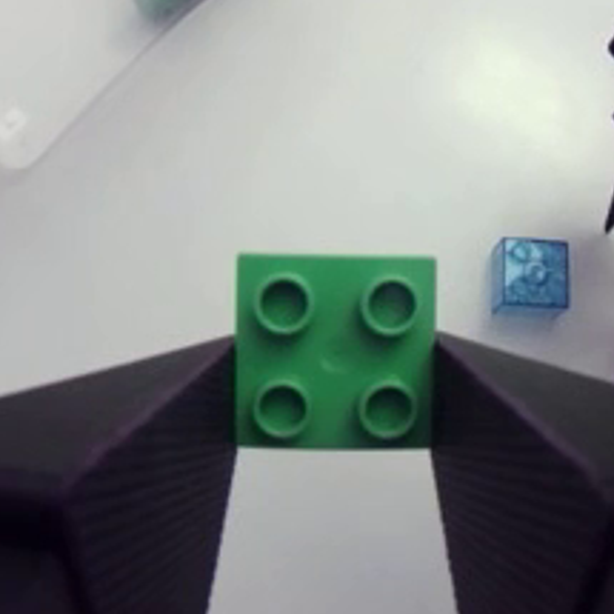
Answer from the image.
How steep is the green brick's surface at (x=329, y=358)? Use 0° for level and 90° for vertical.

14°

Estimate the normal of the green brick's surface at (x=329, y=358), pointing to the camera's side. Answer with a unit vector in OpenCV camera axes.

[-0.03, 0.02, -1.00]

